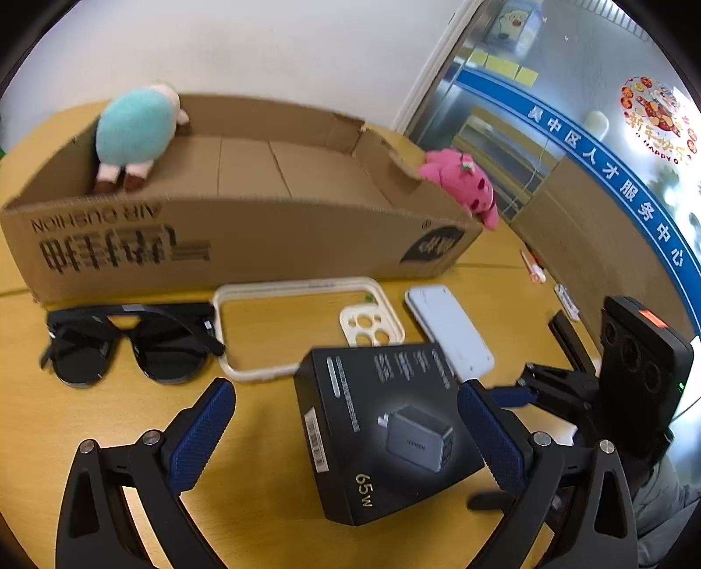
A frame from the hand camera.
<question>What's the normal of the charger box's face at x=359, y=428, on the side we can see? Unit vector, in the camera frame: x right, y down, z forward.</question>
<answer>x=0.38, y=-0.65, z=-0.66</answer>
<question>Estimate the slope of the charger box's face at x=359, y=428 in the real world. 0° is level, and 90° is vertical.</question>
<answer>2 degrees</answer>
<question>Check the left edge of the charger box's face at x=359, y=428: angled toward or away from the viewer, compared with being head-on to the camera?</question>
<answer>toward</answer>
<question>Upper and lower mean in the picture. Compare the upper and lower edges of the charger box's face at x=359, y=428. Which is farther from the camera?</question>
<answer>upper</answer>
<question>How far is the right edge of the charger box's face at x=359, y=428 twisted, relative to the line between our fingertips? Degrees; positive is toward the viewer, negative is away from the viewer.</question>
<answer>-21</answer>
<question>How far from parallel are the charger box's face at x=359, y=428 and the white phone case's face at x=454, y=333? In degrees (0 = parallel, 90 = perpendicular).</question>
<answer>1 degree</answer>
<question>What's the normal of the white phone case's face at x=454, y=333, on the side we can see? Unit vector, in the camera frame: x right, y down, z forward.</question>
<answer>x=0.37, y=-0.66, z=-0.66</answer>
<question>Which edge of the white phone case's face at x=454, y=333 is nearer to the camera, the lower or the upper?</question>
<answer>lower</answer>
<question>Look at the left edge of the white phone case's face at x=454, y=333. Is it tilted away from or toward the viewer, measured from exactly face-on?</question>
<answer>toward</answer>
